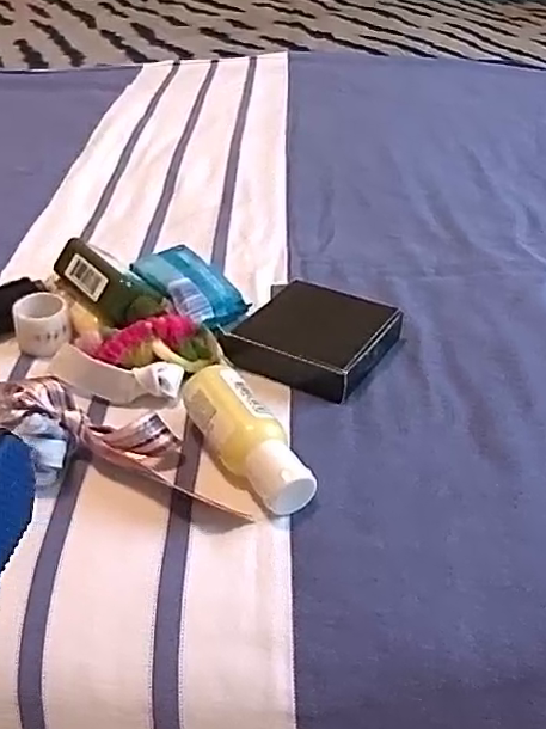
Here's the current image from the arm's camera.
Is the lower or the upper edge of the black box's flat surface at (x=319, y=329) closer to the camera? Lower
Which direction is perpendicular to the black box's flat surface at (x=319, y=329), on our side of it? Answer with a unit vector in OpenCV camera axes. (-0.03, -0.80, -0.60)
